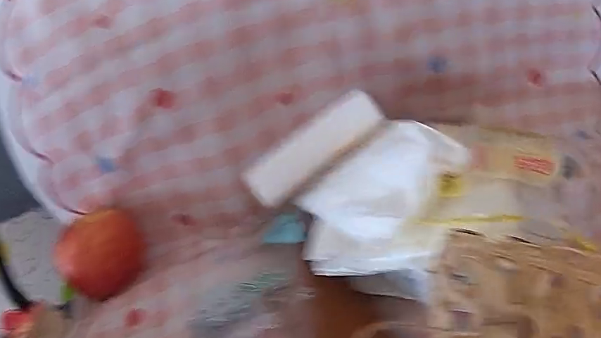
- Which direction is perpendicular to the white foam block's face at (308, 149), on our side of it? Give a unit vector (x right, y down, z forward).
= [-0.16, -0.20, -0.96]
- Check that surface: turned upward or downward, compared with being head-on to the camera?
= Upward.
